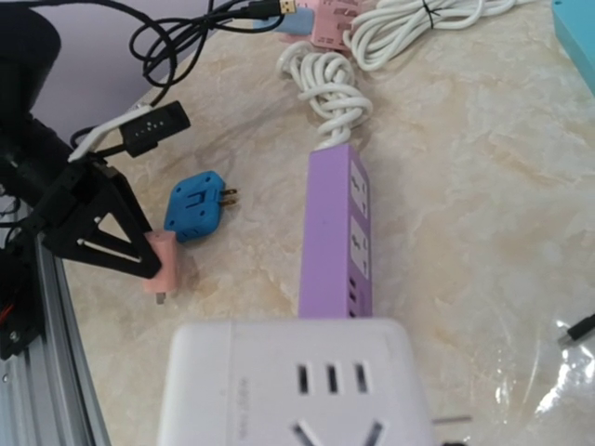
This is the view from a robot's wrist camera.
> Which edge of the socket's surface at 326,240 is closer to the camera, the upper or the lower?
lower
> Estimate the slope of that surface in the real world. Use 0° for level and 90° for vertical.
1 degree
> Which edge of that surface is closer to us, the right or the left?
right
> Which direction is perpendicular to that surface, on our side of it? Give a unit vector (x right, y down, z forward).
[-0.43, -0.53, -0.73]
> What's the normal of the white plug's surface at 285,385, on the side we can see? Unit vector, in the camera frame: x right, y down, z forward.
[0.06, -0.82, -0.57]
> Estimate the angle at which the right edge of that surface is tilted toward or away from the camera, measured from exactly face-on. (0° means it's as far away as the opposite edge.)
3 degrees away
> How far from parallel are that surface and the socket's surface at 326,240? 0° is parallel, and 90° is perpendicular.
34 degrees
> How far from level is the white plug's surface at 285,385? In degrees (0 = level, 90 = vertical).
35 degrees
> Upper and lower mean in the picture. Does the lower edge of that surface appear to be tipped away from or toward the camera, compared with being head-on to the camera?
toward
